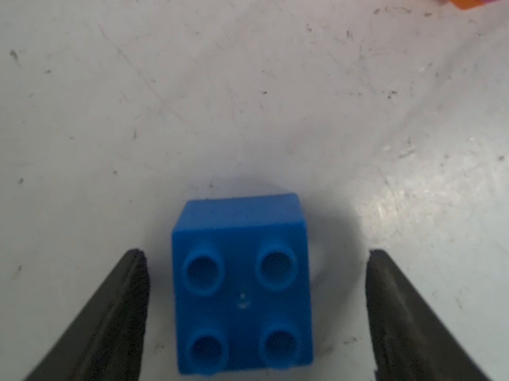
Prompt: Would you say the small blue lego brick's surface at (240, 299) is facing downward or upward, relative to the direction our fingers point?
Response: Up.

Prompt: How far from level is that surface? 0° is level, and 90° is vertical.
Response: 1°.

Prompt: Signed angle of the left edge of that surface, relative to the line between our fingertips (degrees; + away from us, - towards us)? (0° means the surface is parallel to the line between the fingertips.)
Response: -1

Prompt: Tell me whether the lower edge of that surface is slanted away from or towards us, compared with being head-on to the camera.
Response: Away.

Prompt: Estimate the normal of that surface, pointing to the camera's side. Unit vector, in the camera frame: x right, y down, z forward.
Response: (0.02, 0.30, -0.95)

